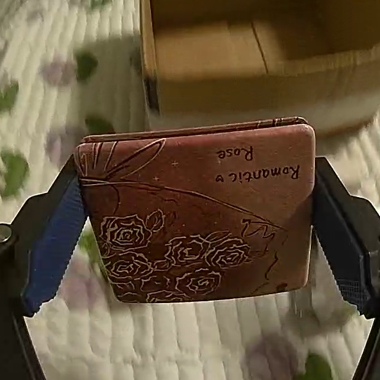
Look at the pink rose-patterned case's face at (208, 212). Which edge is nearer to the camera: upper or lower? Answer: The upper edge
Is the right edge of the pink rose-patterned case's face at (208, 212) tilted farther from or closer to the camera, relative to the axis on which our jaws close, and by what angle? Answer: Closer to the camera by 1 degree
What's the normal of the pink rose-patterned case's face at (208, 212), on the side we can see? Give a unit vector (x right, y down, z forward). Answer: x=-0.02, y=0.46, z=-0.89
